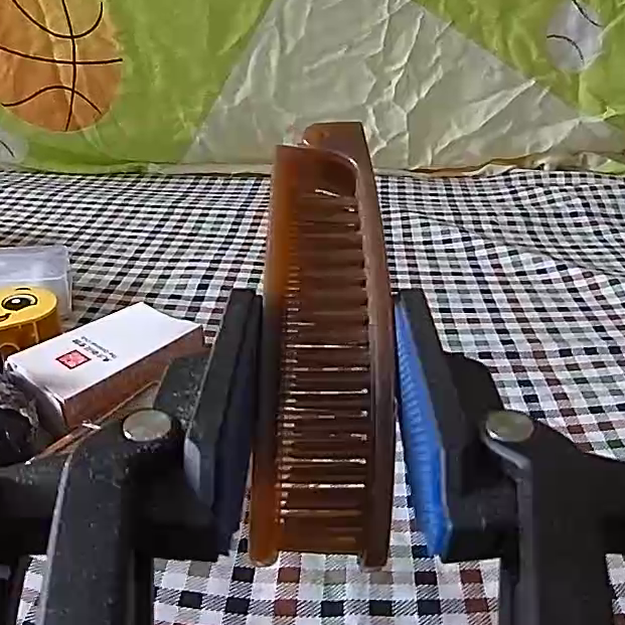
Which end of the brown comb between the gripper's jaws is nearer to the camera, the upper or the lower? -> Lower.
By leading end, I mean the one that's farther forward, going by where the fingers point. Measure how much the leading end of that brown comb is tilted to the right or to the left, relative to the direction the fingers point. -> Right by 1 degree.
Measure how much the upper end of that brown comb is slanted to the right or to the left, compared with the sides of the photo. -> Right by 1 degree.
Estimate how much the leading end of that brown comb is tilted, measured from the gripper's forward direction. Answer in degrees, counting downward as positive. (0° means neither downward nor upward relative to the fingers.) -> -35
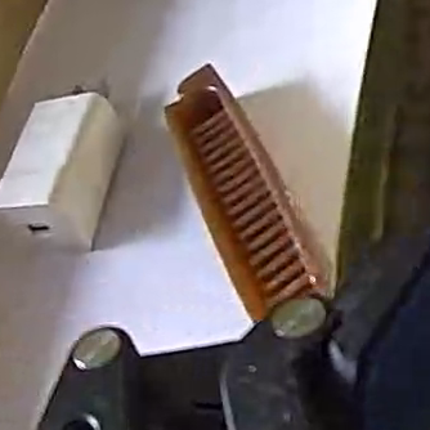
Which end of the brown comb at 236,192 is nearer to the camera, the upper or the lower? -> Lower.
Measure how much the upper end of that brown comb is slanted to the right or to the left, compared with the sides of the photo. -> Left by 24 degrees.
